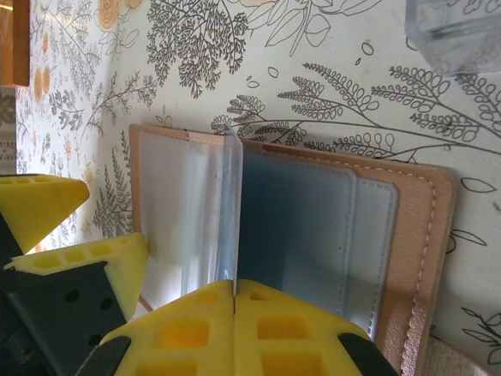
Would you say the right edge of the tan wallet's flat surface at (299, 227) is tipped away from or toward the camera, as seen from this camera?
Toward the camera
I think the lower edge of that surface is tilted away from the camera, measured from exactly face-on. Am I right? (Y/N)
Y
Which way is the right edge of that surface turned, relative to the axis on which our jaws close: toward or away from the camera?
Toward the camera
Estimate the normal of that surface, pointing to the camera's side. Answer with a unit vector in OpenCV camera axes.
(-0.70, 0.09, -0.71)
